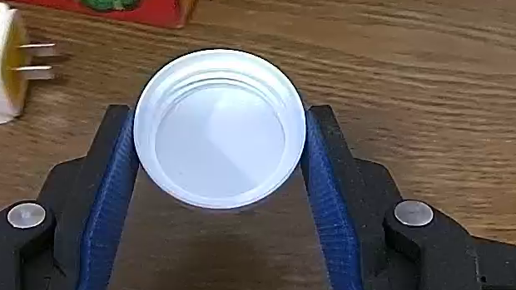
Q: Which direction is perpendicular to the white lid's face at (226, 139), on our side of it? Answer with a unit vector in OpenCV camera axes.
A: x=0.05, y=-0.36, z=-0.93
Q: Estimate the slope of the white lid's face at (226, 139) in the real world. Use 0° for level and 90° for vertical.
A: 12 deg
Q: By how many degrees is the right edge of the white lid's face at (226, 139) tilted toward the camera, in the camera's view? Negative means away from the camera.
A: 0
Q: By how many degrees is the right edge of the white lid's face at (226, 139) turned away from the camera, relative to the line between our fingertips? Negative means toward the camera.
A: -1
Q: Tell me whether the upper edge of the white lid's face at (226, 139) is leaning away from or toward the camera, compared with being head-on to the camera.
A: away from the camera
